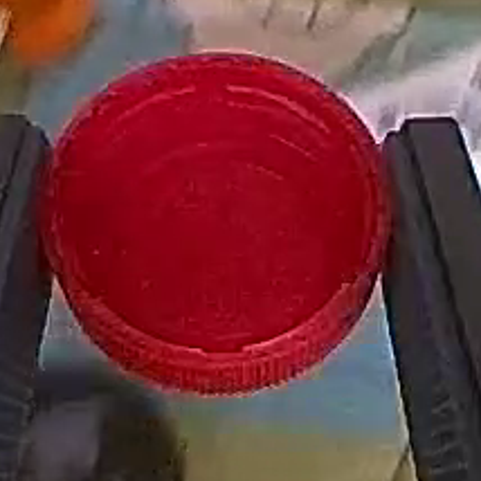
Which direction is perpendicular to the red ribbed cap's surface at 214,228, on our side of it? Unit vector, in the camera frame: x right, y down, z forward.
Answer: [-0.15, -0.21, -0.97]
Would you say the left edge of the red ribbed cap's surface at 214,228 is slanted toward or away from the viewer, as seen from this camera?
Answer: away from the viewer
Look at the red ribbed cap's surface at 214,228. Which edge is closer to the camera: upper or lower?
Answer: the lower edge
